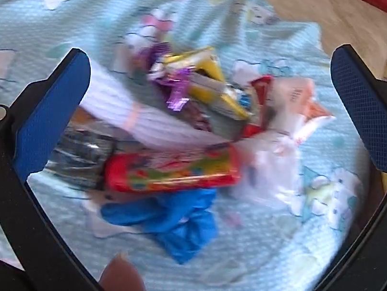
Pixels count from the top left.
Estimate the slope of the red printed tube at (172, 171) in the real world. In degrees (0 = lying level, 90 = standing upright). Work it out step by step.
Ends: right (239, 162); left (104, 174)
Axis, left to right (right, down, forward): x=0.94, y=-0.15, z=-0.30
Up: x=0.35, y=-0.43, z=-0.83
Result: 40°.
